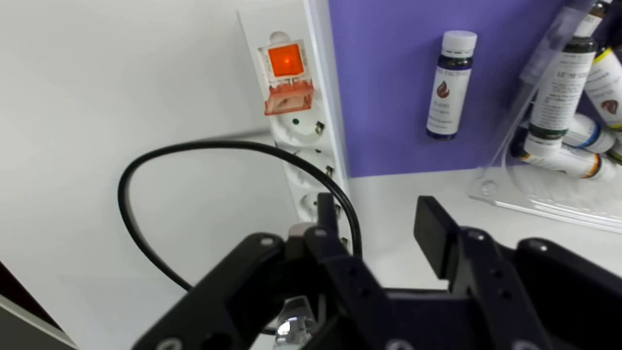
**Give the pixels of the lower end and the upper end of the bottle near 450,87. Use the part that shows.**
439,139 and 462,30

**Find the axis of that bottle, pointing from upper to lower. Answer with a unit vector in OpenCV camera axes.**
[0.00, 0.85, 0.53]

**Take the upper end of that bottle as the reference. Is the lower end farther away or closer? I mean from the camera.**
Farther away.

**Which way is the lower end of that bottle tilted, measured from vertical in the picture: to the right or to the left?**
To the left.

